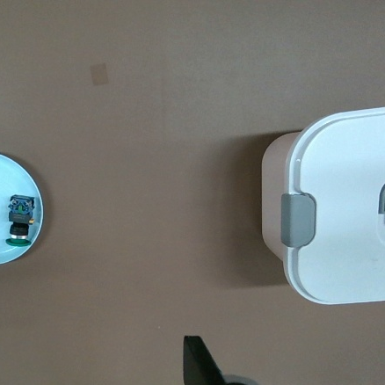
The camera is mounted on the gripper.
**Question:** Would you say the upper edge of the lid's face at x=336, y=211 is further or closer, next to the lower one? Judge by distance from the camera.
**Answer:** Closer.

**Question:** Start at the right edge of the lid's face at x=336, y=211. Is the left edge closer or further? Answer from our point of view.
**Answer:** Closer.

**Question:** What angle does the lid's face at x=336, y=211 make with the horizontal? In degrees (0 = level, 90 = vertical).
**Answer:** 0°.

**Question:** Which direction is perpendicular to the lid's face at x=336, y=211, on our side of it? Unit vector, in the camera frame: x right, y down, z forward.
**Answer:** [0.23, 0.15, -0.96]

